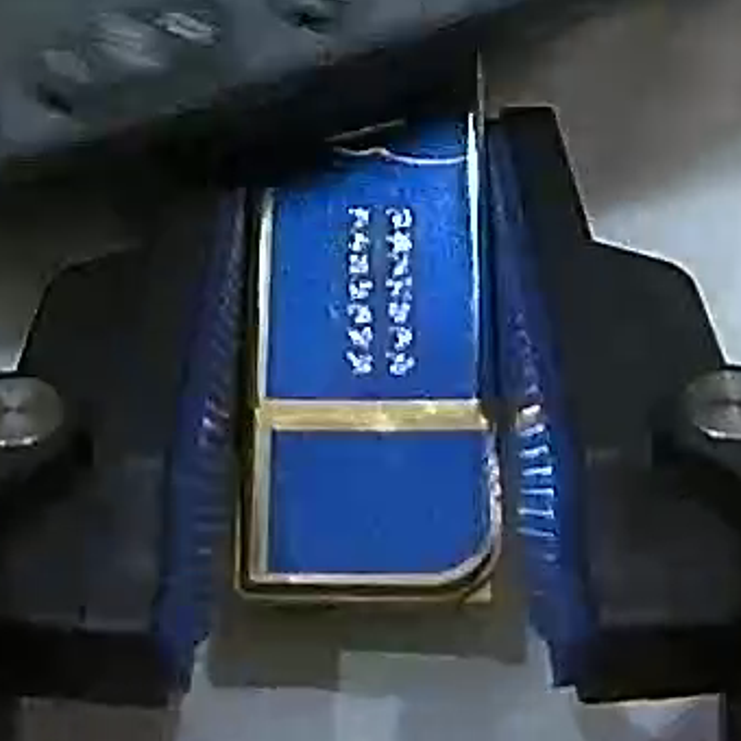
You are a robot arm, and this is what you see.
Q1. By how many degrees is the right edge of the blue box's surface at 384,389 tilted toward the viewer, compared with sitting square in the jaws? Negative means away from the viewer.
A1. -3

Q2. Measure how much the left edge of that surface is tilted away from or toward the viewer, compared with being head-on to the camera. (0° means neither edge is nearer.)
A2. 5 deg toward

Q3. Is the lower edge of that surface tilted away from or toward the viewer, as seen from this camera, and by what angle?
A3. 14 deg toward

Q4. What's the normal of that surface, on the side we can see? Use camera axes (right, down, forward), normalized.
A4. (0.08, -0.25, -0.96)

